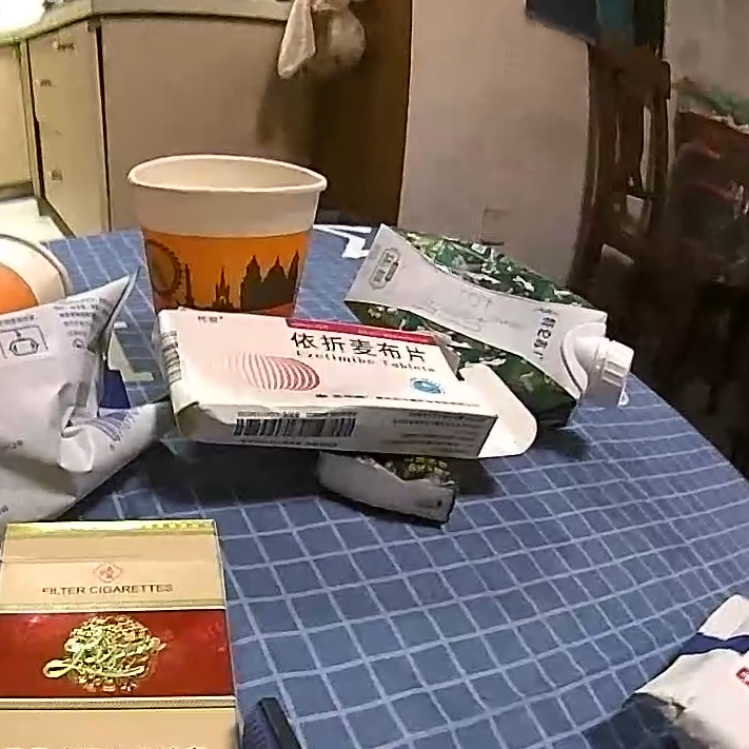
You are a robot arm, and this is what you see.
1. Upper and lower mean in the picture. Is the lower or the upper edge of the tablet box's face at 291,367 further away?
upper
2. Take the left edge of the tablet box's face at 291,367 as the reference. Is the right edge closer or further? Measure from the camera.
further
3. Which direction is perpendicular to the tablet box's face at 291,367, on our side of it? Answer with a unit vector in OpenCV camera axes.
[0.27, -0.83, -0.49]
